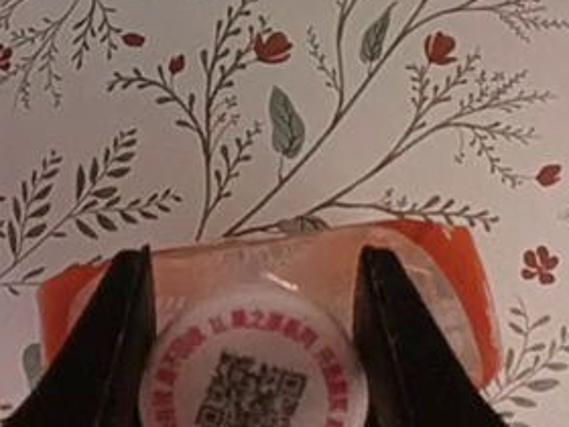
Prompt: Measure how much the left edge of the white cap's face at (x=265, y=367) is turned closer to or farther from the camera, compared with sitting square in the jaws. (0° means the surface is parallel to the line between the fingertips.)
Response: Farther by 1°

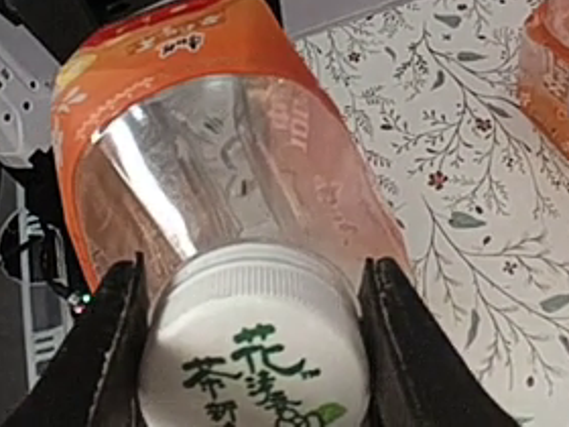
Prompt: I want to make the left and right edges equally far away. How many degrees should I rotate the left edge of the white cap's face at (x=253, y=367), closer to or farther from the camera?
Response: Turn it farther from the camera by 1°

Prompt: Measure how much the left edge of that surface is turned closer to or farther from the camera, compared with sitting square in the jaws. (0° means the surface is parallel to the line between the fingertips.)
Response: Closer by 1°

